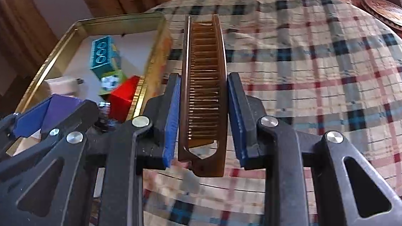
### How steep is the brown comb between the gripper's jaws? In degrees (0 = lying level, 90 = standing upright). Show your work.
Ends: lower <204, 177>; upper <204, 15>
Axis, upper to lower (right, down, forward): x=-0.01, y=0.98, z=-0.21
Up: x=-0.28, y=-0.50, z=-0.82
Result: 19°.

